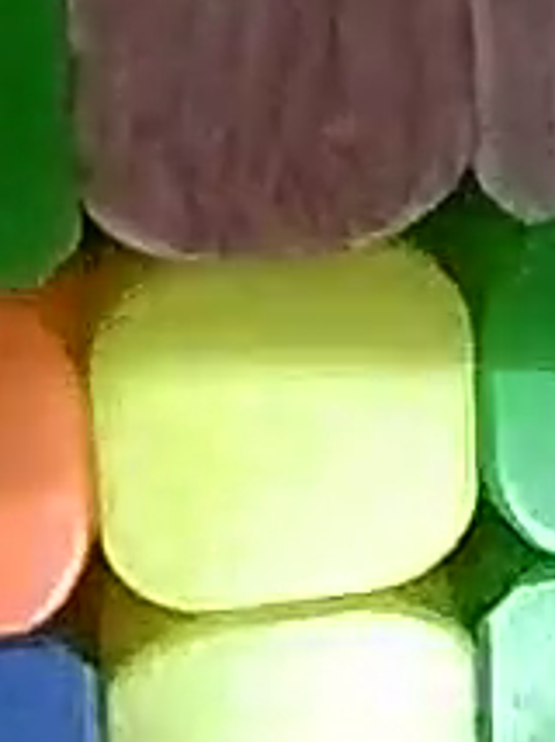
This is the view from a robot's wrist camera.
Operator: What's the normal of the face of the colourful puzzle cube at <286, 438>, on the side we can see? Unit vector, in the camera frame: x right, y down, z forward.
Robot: [0.19, 0.37, -0.91]
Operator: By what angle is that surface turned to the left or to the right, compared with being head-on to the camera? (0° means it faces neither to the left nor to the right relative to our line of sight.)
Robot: 12° to the right
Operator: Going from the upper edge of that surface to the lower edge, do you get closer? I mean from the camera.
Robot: no
